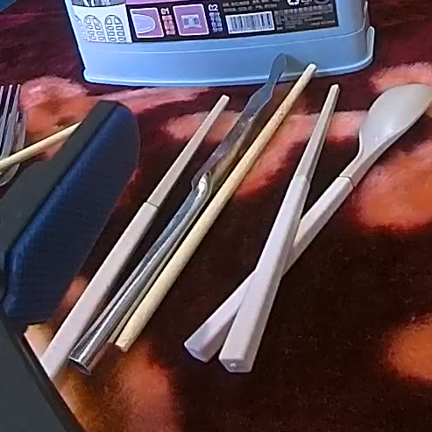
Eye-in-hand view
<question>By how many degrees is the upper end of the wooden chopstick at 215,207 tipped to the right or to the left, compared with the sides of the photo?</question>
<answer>Right by 35°</answer>
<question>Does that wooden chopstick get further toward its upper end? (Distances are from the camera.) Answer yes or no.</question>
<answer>Yes</answer>
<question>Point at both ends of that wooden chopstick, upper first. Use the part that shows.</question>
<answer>314,63 and 118,346</answer>
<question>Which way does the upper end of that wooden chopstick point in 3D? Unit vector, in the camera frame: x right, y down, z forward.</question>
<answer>x=0.44, y=-0.65, z=0.62</answer>
